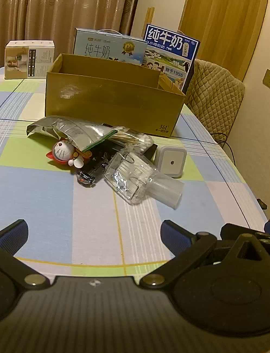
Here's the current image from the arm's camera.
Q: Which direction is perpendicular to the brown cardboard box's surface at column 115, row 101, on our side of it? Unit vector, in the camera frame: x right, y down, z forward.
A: (0.16, 0.72, -0.67)
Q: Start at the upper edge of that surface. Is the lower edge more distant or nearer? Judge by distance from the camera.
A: More distant.
